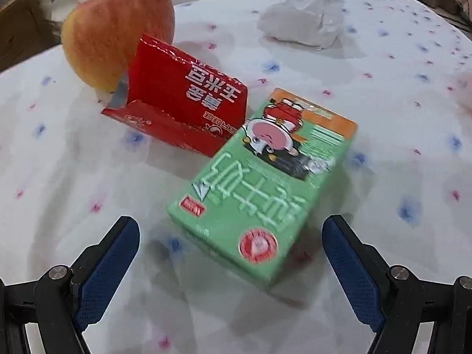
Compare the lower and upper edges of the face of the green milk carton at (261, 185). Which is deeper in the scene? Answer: upper
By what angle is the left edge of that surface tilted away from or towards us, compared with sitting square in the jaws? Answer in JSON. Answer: {"direction": "away", "degrees": 4}
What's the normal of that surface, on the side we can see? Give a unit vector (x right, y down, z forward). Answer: x=-0.03, y=-0.48, z=-0.88
